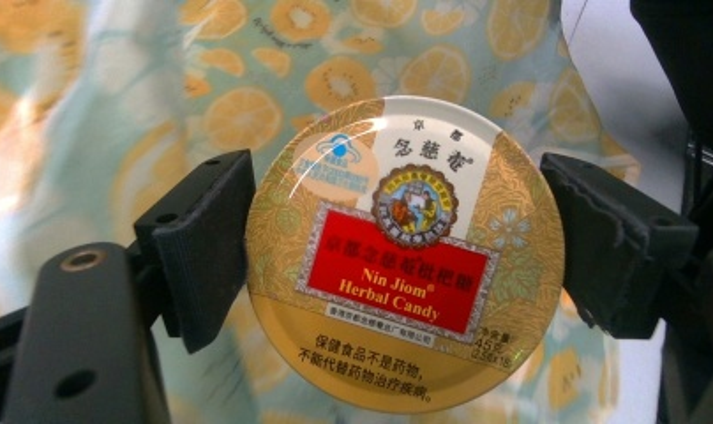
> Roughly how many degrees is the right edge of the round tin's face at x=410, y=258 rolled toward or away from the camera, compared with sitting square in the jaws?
Toward by 5°
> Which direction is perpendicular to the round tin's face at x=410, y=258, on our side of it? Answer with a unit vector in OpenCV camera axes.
(-0.11, 0.04, -0.99)
